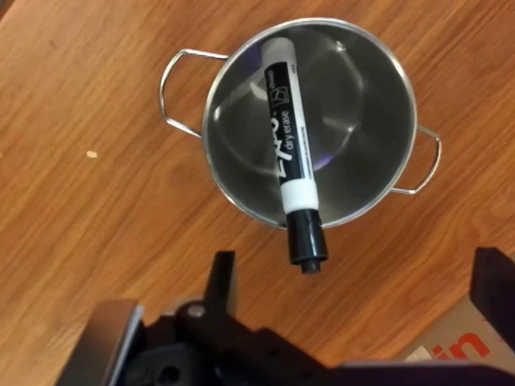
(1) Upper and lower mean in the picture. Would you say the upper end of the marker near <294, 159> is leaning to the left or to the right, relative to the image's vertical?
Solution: Left
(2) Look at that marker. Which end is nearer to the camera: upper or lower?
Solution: Lower
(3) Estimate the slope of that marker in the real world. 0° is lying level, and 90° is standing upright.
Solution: 45 deg
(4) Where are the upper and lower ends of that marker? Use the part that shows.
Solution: <274, 38> and <313, 273>
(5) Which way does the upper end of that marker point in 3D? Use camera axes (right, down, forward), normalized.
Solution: [-0.12, -0.91, 0.39]
